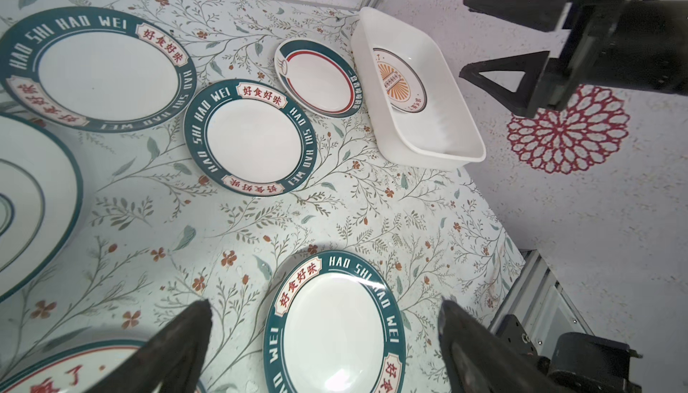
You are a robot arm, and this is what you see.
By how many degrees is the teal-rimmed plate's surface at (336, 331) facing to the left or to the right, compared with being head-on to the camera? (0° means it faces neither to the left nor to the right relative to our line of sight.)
Right by 28°.
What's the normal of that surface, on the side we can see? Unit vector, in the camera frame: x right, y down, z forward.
[0.49, -0.33, -0.81]
